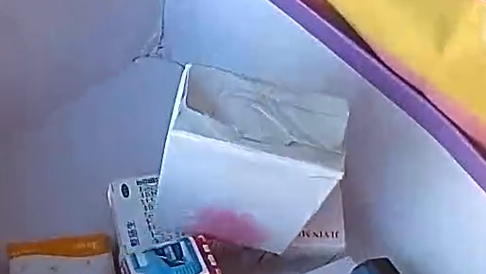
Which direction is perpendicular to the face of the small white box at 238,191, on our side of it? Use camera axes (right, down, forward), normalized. [-0.17, 0.80, -0.57]
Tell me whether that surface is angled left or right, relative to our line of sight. left
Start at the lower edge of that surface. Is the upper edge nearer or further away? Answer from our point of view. nearer
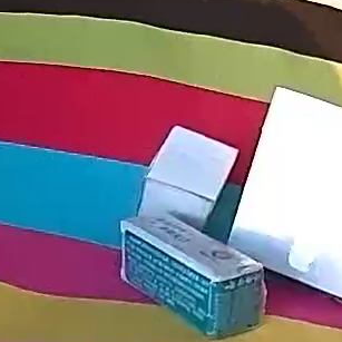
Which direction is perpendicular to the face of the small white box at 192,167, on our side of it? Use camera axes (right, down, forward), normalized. [0.12, -0.57, -0.81]
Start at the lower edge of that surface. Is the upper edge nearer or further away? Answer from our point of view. further away
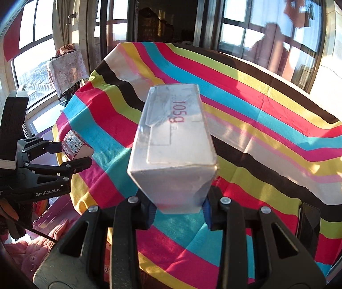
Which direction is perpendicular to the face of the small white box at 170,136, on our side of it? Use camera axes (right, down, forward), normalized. [-0.11, -0.57, -0.82]
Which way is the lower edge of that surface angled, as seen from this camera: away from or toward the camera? toward
